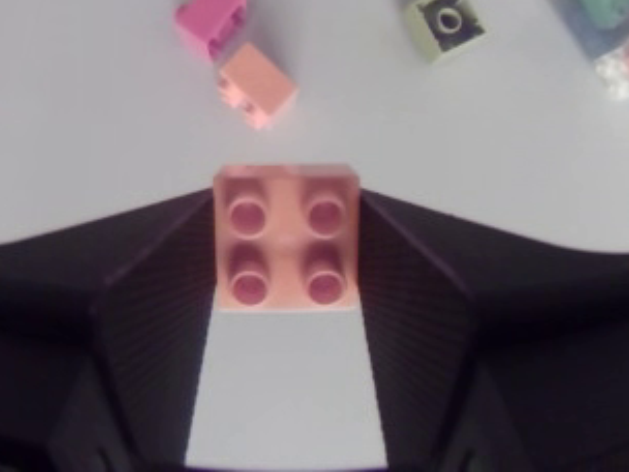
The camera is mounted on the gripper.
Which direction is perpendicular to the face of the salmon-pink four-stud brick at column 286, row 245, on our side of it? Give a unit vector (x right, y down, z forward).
[0.05, 0.29, -0.96]

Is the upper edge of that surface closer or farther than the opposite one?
closer

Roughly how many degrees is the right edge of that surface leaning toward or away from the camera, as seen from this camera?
0°

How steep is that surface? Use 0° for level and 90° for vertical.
14°

